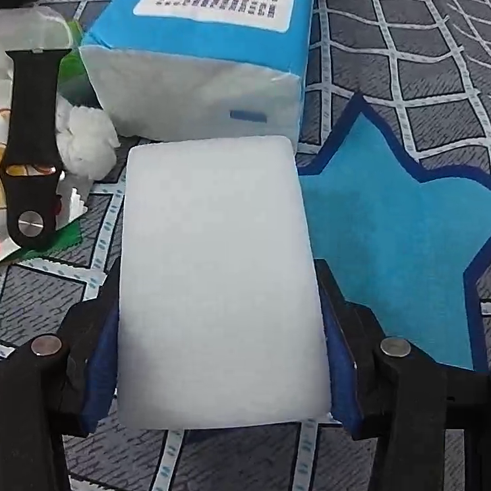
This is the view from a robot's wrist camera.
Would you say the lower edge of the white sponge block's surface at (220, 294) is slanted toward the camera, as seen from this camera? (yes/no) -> Yes
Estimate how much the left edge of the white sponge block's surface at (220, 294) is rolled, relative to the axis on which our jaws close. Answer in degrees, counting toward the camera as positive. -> -2
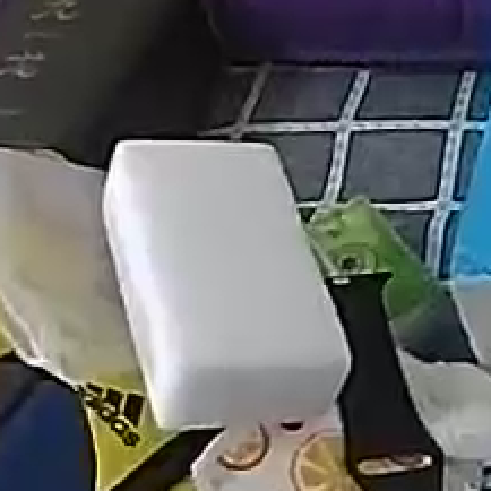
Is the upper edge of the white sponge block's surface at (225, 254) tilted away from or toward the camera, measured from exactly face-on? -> Away
